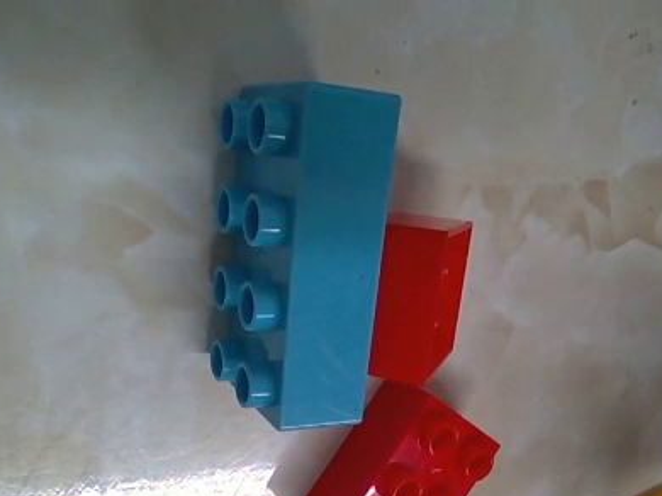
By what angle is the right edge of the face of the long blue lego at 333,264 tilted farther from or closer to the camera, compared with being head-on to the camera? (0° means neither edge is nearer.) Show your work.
Normal (right, down, forward): (0.43, 0.16, -0.89)
Result: 26 degrees farther
